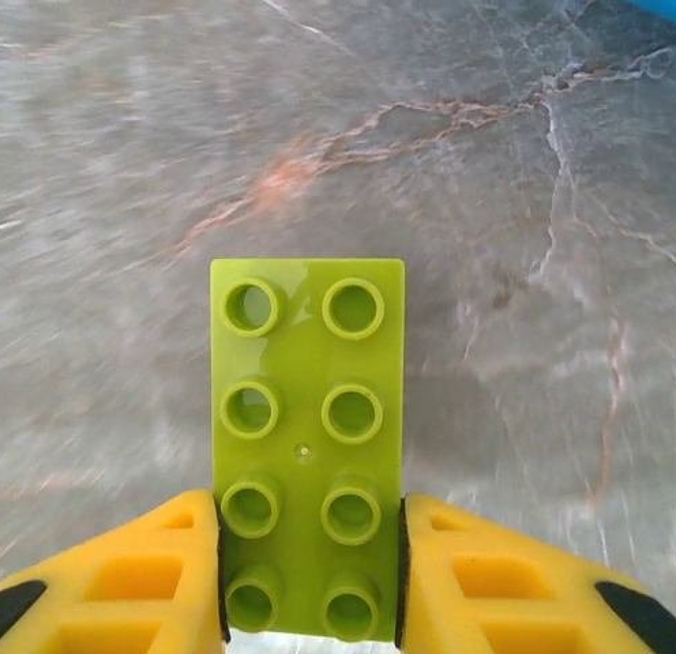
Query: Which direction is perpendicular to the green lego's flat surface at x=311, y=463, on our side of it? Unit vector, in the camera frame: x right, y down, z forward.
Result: [-0.10, 0.04, -0.99]
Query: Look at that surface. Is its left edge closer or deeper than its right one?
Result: Deeper
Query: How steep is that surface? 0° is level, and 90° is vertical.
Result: 1 deg
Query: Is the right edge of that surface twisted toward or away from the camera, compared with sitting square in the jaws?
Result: Toward the camera
